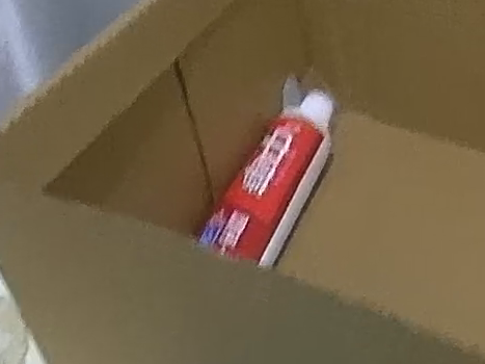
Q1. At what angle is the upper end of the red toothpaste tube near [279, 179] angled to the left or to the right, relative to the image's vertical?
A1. 30° right

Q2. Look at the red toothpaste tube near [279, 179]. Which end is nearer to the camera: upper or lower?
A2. lower

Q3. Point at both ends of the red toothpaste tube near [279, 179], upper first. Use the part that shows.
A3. [326, 94] and [229, 263]

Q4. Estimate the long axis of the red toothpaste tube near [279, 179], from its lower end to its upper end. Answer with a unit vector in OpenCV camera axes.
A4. x=0.43, y=-0.67, z=0.60

